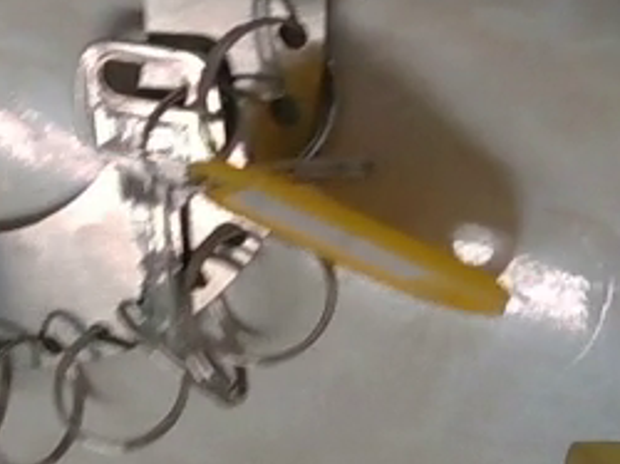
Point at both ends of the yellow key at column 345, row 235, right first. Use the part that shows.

column 503, row 309 and column 193, row 164

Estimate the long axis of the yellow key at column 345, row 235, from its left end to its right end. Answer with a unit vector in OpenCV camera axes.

x=0.91, y=0.42, z=0.06

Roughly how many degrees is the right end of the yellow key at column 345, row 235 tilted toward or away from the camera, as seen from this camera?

Away by 5°

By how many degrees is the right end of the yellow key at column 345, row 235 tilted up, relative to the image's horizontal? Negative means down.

-25

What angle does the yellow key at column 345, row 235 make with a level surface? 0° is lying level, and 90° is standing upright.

6°

